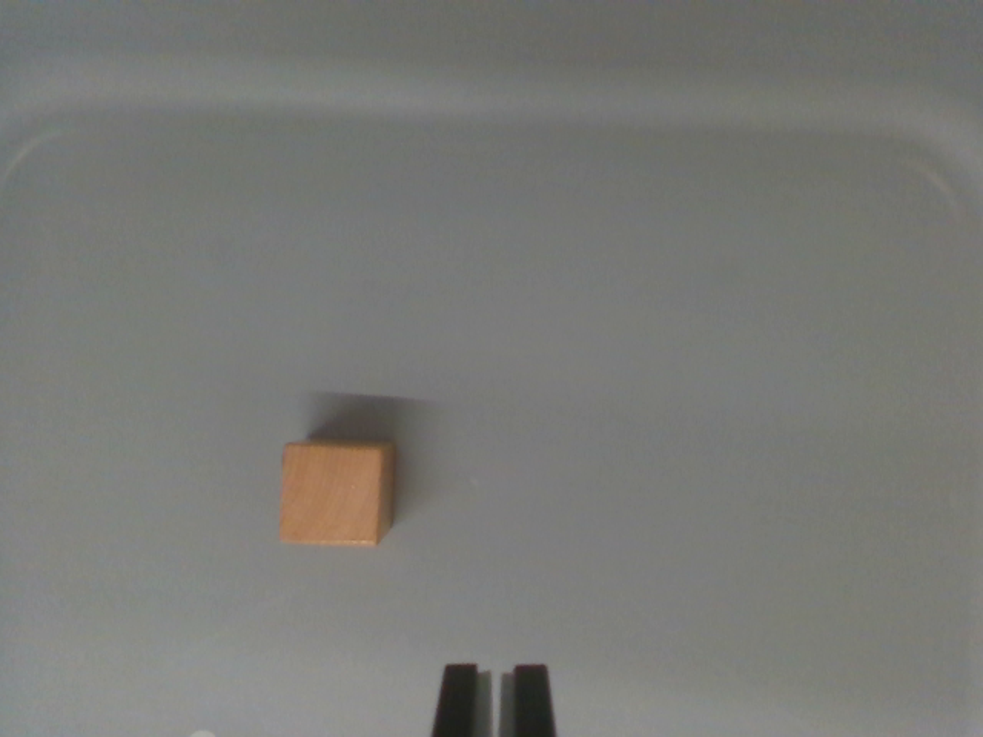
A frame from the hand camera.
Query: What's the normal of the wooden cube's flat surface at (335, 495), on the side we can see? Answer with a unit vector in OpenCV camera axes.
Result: (-0.03, -0.02, -1.00)
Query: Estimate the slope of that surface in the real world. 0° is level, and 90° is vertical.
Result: 0 degrees
